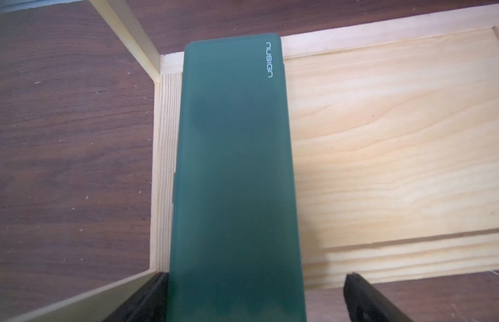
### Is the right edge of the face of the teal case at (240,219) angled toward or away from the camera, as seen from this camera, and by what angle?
7° toward

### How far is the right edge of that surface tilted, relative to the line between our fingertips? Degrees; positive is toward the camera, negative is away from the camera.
2

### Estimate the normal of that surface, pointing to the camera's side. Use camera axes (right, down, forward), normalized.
x=-0.08, y=-0.35, z=-0.93

